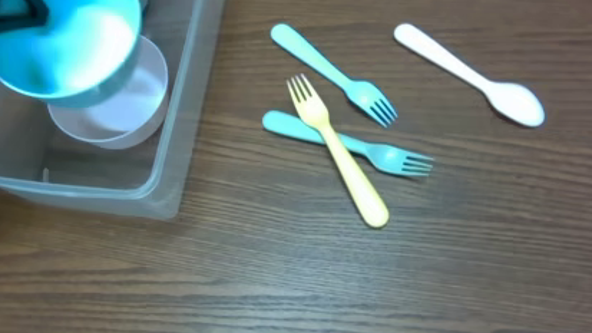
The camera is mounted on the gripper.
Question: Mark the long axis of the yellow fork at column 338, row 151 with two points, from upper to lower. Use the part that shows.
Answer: column 293, row 77 and column 383, row 226

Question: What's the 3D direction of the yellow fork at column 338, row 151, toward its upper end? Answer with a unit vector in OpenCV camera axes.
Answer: [-0.46, -0.82, 0.35]

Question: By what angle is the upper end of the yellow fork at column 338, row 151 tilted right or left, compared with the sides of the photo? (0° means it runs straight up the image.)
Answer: left by 31°

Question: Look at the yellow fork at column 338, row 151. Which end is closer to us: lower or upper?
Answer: the lower end

